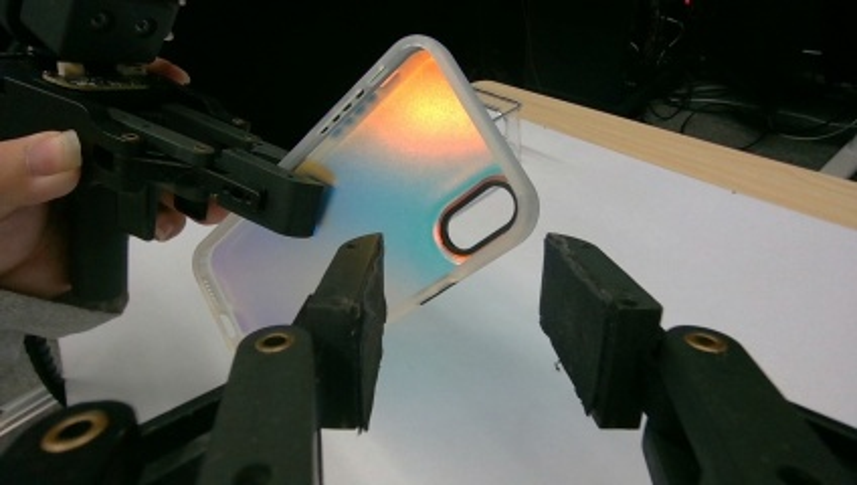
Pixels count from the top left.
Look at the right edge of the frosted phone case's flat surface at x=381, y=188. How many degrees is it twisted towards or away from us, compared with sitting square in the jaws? 30° towards us.
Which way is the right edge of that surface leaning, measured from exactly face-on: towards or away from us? Towards us.
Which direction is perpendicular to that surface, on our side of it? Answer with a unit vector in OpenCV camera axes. x=-0.49, y=0.10, z=-0.87
